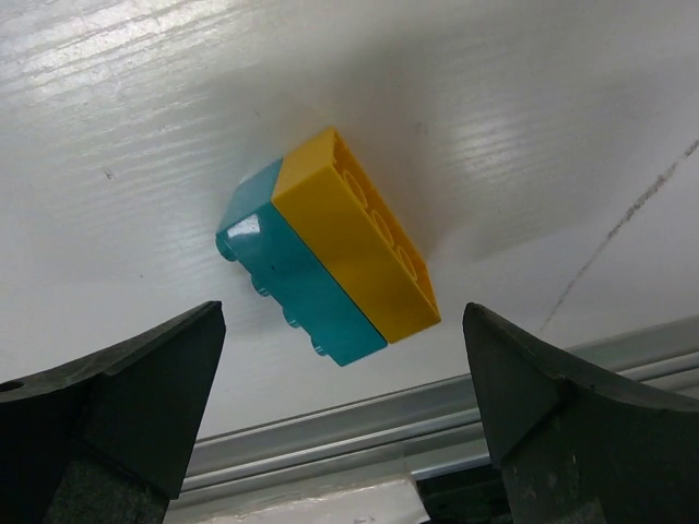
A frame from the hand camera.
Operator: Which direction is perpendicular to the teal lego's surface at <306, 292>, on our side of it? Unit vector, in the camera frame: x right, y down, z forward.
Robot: x=-0.01, y=0.56, z=-0.83
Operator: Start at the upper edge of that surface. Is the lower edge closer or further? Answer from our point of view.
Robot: Further.
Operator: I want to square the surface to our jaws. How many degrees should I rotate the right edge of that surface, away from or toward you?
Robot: Turn it 1 deg toward me.
